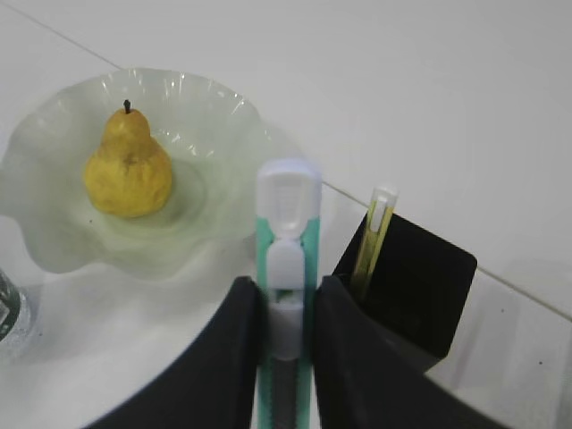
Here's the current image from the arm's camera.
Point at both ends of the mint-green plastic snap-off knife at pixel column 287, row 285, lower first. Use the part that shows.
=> column 286, row 428 and column 288, row 159
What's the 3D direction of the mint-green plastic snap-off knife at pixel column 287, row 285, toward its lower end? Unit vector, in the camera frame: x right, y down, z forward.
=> (-0.01, 0.99, 0.17)
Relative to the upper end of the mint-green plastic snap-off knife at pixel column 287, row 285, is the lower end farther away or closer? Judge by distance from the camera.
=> farther away
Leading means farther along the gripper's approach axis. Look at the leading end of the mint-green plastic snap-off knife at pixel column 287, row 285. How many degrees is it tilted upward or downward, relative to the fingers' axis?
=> up by 73 degrees
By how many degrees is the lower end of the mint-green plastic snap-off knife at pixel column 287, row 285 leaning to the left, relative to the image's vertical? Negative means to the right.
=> 0
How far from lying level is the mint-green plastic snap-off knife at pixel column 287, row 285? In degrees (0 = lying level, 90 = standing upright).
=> 44 degrees
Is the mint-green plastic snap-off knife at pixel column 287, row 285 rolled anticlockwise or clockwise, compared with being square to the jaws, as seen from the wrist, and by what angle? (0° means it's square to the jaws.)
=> 0 degrees
